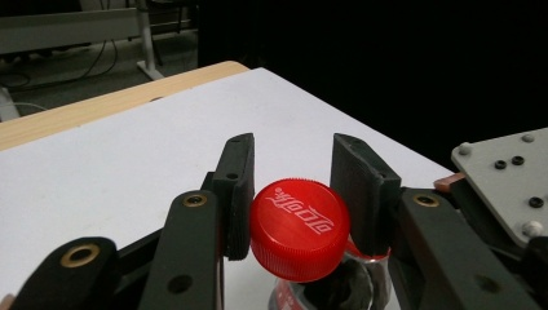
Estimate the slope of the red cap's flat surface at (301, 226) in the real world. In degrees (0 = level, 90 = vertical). 9 degrees
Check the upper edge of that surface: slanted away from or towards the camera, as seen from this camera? away
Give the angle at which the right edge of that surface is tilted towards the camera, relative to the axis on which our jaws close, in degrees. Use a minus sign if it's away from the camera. -2
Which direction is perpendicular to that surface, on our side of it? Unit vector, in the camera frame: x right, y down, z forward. x=0.03, y=-0.80, z=-0.59
